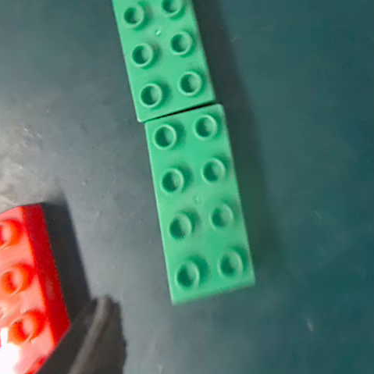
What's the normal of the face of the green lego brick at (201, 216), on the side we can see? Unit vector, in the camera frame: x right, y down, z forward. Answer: x=-0.08, y=-0.02, z=-1.00
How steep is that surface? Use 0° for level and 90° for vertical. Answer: 1 degree
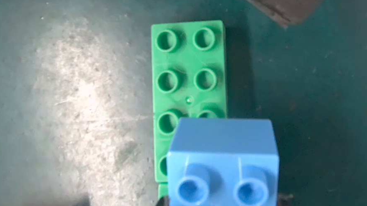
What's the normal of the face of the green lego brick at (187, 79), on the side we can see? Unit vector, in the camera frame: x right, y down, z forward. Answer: x=-0.10, y=0.05, z=-0.99
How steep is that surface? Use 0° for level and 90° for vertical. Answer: 3 degrees
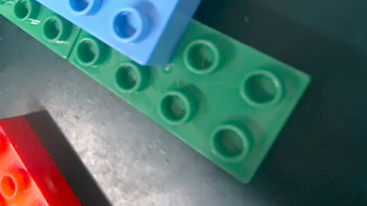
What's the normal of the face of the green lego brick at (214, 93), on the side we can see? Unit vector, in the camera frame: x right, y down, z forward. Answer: x=-0.15, y=0.04, z=-0.99
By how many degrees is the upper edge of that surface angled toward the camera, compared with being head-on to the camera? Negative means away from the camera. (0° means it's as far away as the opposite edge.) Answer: 1
